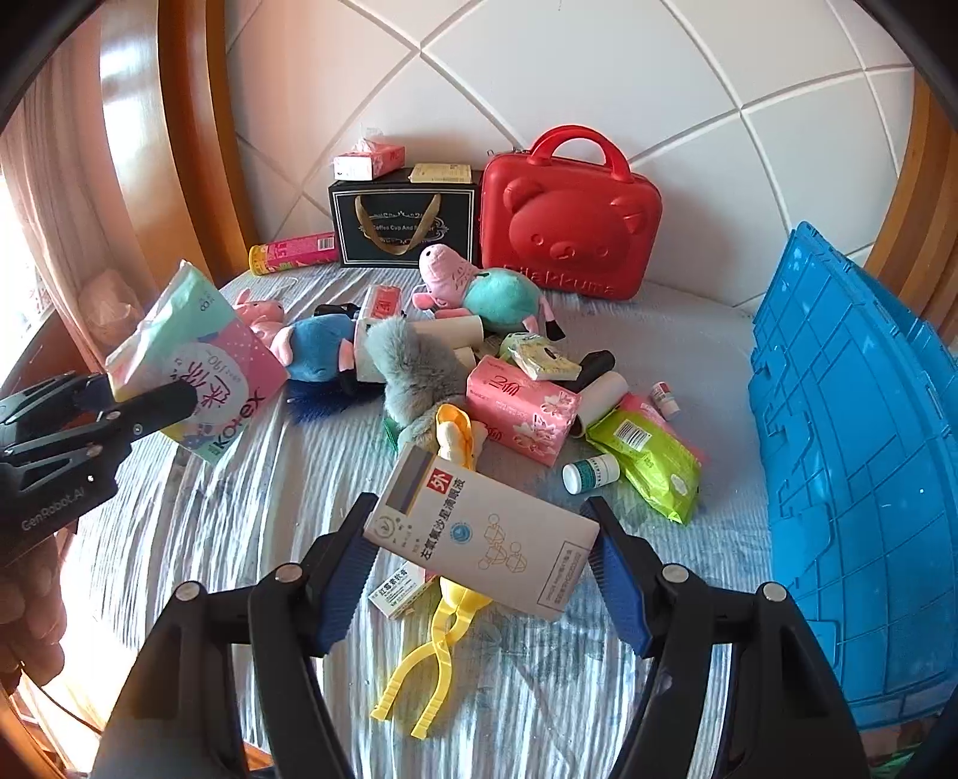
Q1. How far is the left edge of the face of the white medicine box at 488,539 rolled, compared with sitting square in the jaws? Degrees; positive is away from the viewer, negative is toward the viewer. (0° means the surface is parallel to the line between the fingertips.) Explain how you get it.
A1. Normal (right, down, forward): x=-0.03, y=-0.40, z=-0.92
Line between the fingertips: x=1.00, y=0.00, z=0.00
Result: 2

